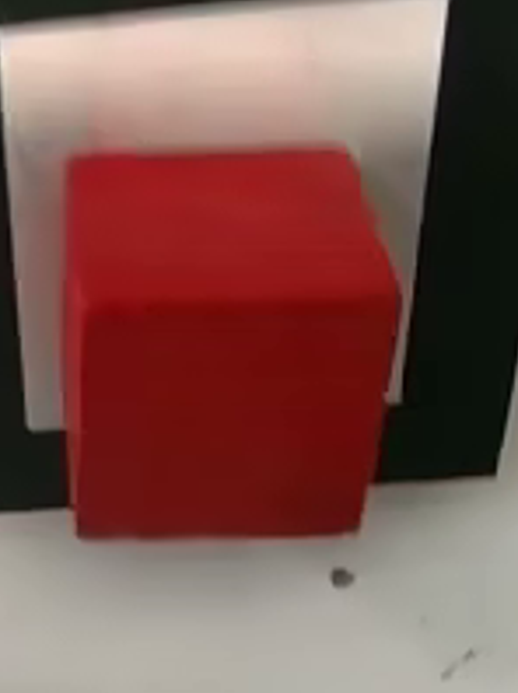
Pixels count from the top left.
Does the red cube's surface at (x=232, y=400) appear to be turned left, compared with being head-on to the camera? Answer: nope
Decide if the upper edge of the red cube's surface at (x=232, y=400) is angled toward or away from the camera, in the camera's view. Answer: toward the camera
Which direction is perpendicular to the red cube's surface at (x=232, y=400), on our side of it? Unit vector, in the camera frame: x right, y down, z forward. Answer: (0.15, 0.56, -0.82)
